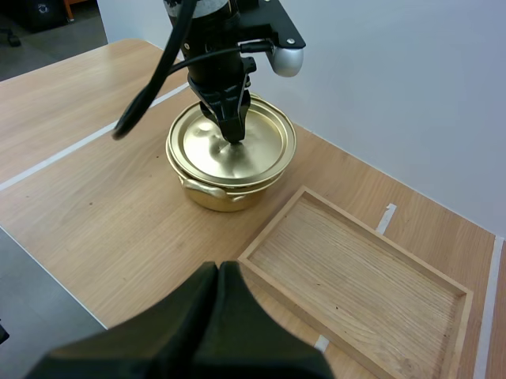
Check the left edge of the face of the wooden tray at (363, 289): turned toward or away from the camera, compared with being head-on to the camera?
toward the camera

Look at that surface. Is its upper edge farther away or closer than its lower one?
farther away

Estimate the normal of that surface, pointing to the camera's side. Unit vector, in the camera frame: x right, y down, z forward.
x=0.14, y=-0.63, z=-0.77

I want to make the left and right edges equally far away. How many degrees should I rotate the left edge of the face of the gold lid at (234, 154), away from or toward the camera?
turn it away from the camera by 6°

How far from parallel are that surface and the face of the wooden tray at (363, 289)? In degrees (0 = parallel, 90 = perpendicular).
4°

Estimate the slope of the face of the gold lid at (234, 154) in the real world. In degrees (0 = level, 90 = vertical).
4°

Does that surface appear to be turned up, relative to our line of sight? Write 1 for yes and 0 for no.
1

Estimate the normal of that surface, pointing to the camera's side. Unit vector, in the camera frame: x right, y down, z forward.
x=0.13, y=-0.58, z=-0.81

